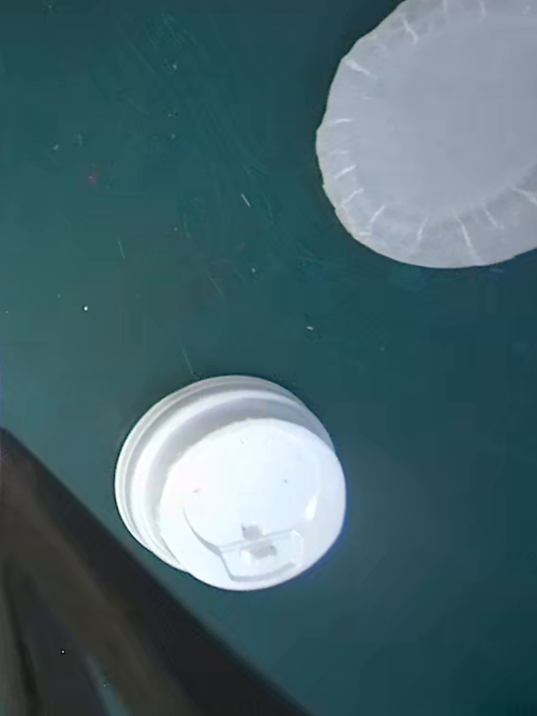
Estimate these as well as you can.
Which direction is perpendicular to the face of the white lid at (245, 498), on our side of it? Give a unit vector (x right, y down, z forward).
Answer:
[0.60, 0.42, -0.68]
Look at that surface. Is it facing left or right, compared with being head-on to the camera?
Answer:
Right
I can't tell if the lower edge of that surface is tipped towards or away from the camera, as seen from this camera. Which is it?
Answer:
Away
